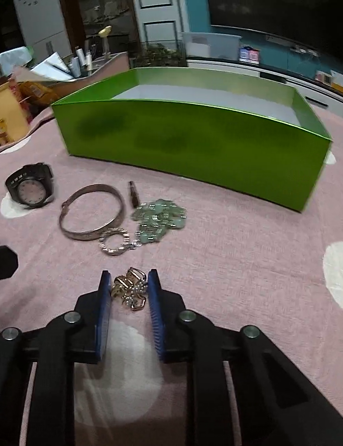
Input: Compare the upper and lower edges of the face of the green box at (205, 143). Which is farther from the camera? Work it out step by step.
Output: Normal (right, down, forward): x=-0.39, y=0.71, z=-0.58
Result: the lower edge
